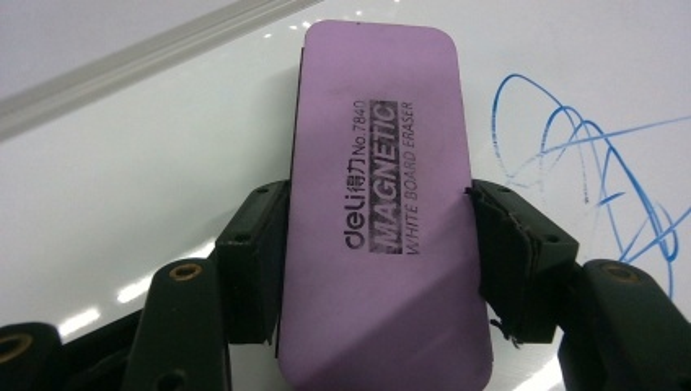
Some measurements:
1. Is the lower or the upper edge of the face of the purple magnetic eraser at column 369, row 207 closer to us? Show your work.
Normal (right, down, forward): [0.06, -0.34, -0.94]
Result: lower
